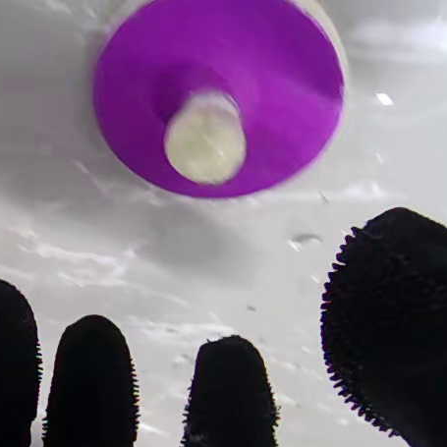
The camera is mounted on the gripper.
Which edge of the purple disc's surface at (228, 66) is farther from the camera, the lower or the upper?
Lower.
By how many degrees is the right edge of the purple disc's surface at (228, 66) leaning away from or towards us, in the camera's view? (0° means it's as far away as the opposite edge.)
9° towards.
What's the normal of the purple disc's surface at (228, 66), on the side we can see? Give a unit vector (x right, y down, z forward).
[-0.15, 0.72, -0.68]
